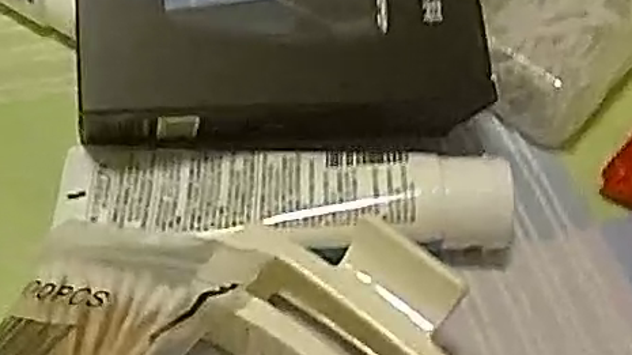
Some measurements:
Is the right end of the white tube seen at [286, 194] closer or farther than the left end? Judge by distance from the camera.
closer
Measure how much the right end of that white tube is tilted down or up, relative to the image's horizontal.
down by 1°
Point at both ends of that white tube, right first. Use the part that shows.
[515, 199] and [57, 187]
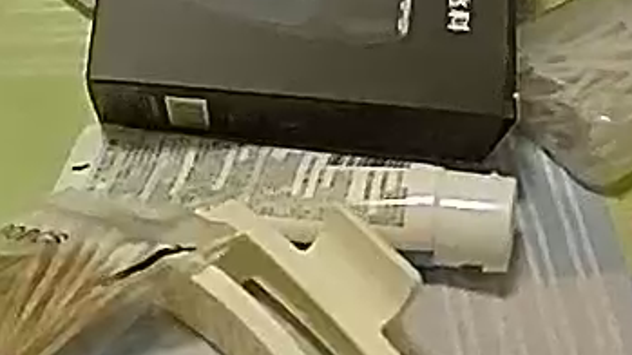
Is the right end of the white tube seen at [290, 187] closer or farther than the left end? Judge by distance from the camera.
closer
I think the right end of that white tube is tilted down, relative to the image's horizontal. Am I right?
yes
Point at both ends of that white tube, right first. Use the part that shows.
[517, 222] and [62, 153]
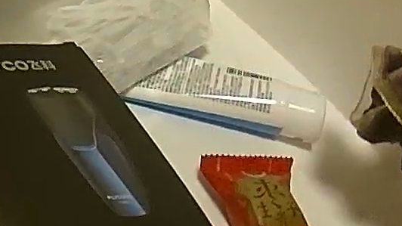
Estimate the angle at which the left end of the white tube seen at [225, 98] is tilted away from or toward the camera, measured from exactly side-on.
toward by 2°
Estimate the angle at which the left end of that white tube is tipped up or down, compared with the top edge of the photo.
up by 13°
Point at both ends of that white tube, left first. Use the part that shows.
[125, 78] and [324, 123]
